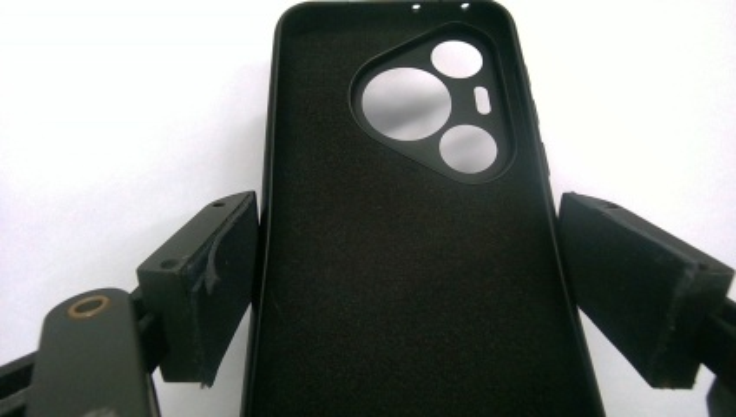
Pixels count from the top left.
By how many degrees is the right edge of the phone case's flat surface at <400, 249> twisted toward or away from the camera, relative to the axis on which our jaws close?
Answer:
0 degrees
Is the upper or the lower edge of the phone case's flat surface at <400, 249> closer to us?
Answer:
Lower
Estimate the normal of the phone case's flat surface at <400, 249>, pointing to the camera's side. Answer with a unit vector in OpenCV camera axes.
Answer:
(-0.01, -0.39, -0.92)
